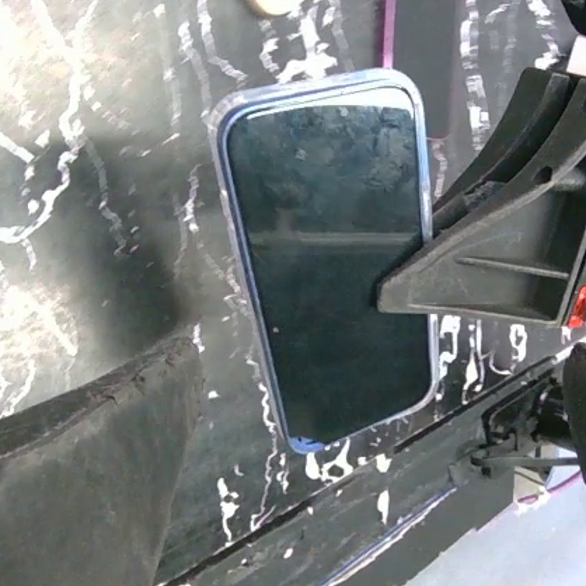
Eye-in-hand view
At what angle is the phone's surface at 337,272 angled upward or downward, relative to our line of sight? Down by 25°
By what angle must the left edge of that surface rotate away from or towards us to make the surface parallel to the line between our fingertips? Turn it away from us by 21°
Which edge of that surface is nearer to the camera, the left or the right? Left
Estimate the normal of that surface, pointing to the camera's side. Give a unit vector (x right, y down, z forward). [0.22, 0.44, -0.87]
